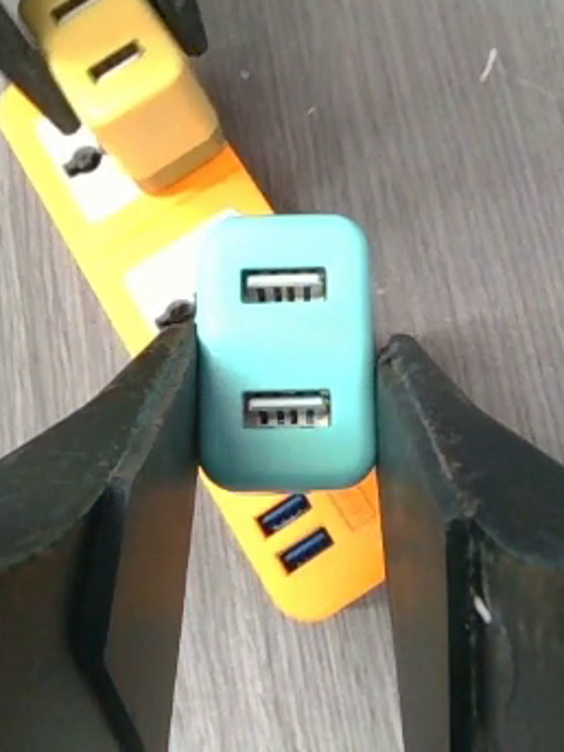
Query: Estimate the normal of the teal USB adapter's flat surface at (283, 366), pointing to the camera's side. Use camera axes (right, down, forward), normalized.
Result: x=-0.08, y=0.04, z=-1.00
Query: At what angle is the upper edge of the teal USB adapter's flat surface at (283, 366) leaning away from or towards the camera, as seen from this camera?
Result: 2° towards.
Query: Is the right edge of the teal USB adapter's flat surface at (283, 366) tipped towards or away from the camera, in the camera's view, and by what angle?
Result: 4° towards.
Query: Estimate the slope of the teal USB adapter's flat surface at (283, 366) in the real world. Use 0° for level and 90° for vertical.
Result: 10°.
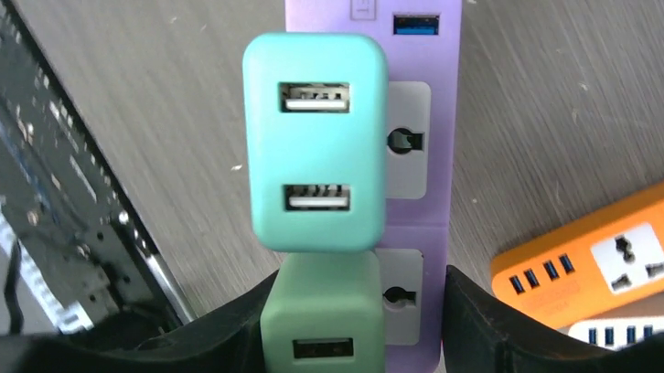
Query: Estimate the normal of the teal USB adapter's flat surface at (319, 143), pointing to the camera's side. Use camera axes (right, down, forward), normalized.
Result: x=-0.11, y=0.09, z=-0.99
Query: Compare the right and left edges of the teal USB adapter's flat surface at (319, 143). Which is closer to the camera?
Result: Right.
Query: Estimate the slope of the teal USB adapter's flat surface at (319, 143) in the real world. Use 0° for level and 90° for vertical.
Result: 9°.
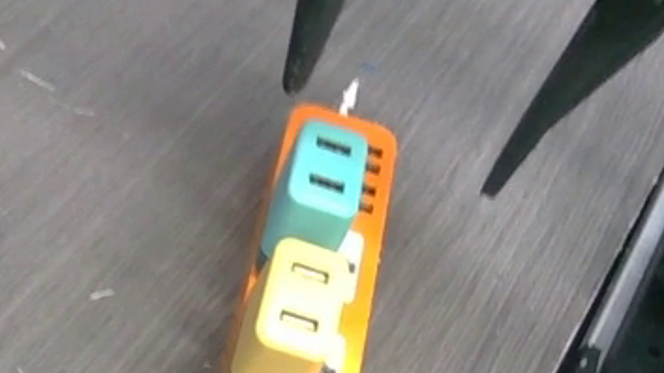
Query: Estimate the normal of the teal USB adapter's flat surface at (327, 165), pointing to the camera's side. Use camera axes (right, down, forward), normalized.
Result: x=0.33, y=-0.64, z=-0.69
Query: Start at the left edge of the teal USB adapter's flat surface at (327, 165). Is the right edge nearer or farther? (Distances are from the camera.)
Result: Farther.
